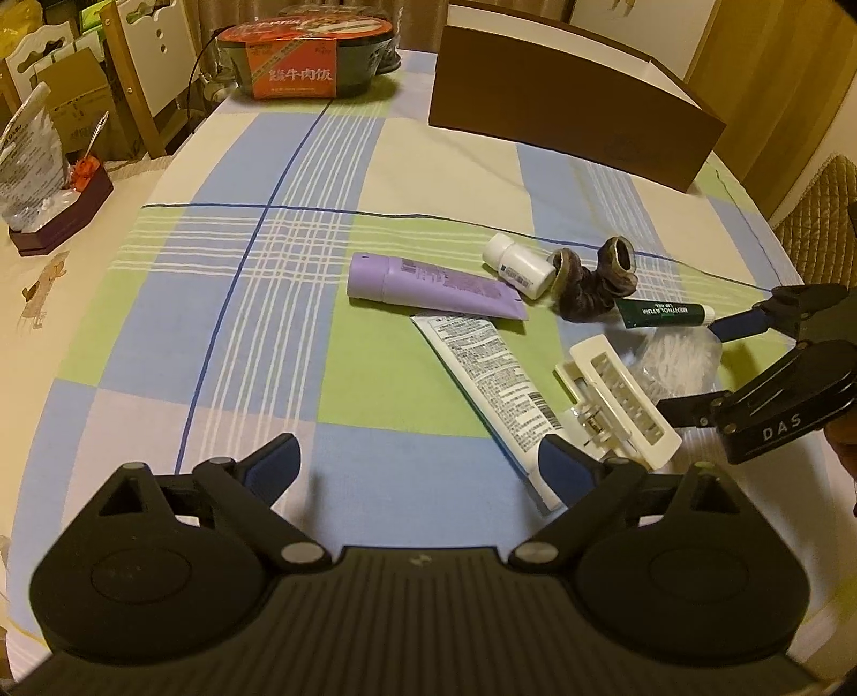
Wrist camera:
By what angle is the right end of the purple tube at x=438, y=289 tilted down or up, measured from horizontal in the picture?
Down by 11 deg.

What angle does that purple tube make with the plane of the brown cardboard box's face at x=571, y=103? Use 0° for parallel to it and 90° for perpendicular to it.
2 deg.

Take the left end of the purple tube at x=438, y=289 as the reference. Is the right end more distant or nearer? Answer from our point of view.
More distant.

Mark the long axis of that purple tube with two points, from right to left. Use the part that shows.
x=528, y=308 and x=348, y=273

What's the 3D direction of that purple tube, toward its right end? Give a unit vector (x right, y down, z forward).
(0.97, 0.16, 0.20)

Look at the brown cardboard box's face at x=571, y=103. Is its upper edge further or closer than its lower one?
Closer.

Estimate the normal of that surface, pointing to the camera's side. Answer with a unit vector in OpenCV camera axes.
(-0.07, 0.86, -0.51)

